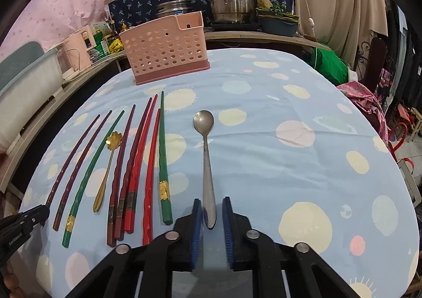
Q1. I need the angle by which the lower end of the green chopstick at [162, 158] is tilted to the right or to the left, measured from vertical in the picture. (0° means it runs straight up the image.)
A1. 2° to the right

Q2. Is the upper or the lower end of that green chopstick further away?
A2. the upper end

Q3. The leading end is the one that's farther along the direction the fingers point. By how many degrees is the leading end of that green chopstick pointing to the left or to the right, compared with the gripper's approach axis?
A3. 16° to the left

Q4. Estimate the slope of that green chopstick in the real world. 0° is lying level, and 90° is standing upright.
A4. 1°

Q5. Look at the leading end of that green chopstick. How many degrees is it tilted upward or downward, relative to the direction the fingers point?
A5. 35° upward

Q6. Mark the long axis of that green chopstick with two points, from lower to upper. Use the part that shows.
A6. [168, 225] and [162, 91]

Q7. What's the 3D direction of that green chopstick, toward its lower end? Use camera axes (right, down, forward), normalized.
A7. x=0.23, y=0.68, z=-0.70

